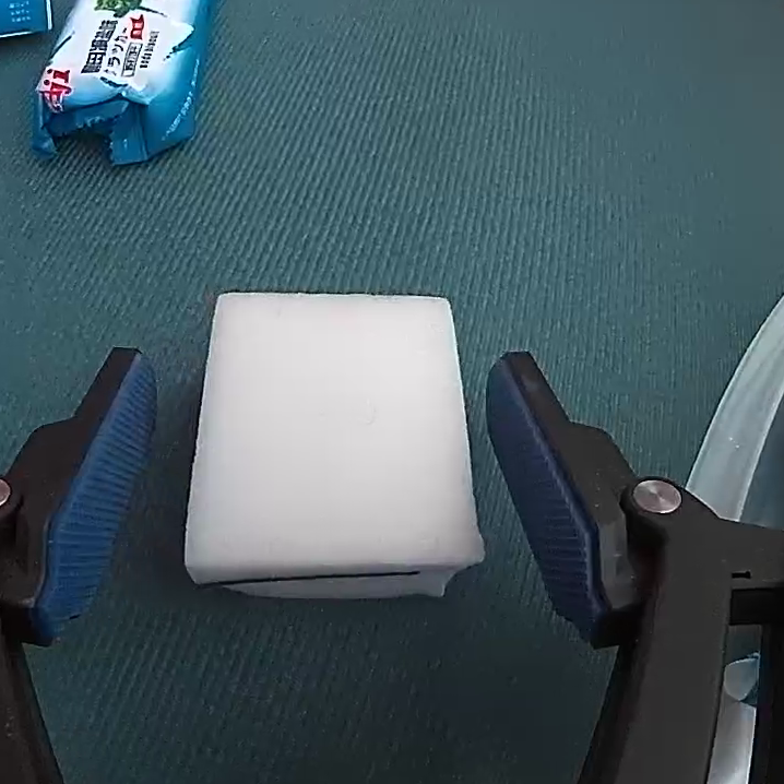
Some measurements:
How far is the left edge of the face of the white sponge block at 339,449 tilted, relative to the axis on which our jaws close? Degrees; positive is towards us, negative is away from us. 0
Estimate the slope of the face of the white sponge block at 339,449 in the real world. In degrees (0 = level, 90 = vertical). 3°
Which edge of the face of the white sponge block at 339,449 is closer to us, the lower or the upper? Lower
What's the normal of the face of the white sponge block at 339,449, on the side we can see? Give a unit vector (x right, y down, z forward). [0.10, -0.43, -0.90]
